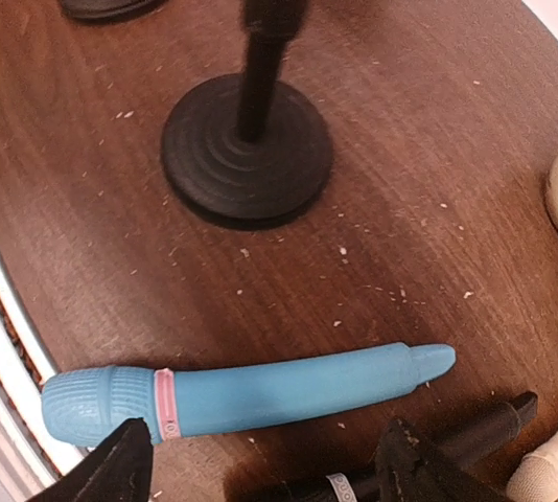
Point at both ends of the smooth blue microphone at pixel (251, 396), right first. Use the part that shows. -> (455, 354) and (42, 405)
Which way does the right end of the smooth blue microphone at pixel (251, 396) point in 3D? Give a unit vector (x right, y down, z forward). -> [0.96, -0.04, 0.29]
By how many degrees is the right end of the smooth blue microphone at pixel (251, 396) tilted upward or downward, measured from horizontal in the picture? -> 7° upward.
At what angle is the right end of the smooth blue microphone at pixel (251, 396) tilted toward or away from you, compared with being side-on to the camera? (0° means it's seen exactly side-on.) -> 14° away from me.
